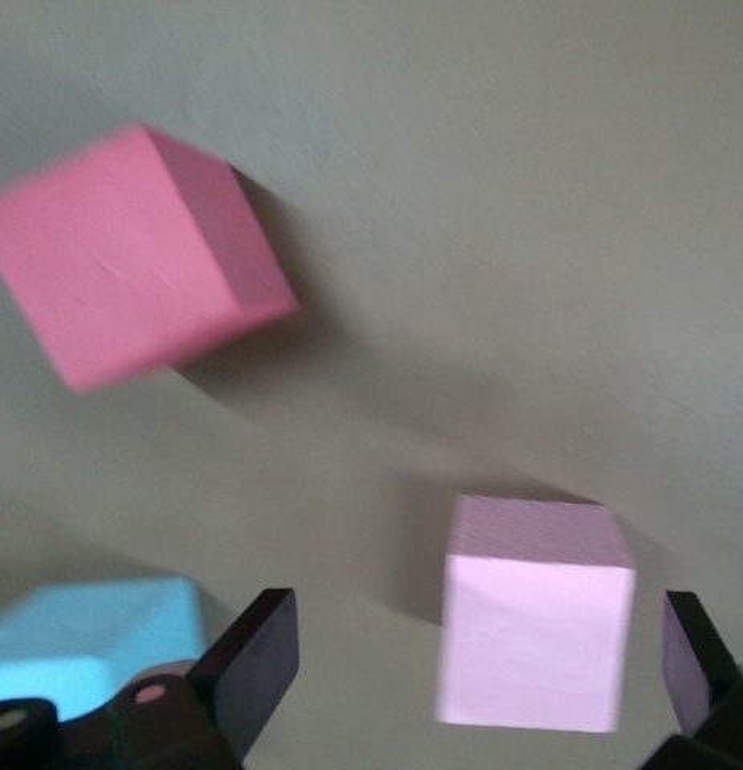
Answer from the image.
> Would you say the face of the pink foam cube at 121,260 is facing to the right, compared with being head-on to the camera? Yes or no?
No.
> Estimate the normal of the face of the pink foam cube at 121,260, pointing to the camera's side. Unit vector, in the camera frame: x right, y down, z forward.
[-0.20, 0.15, -0.97]
